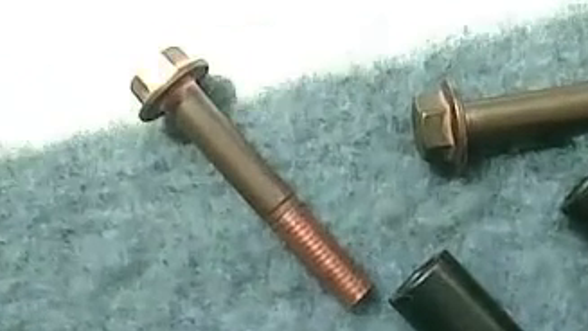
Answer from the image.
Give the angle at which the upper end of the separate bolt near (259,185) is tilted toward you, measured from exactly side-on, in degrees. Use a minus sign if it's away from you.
-7
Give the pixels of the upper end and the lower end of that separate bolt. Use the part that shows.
(147,63) and (365,302)
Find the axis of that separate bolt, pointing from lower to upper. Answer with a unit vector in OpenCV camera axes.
[-0.67, -0.73, 0.10]
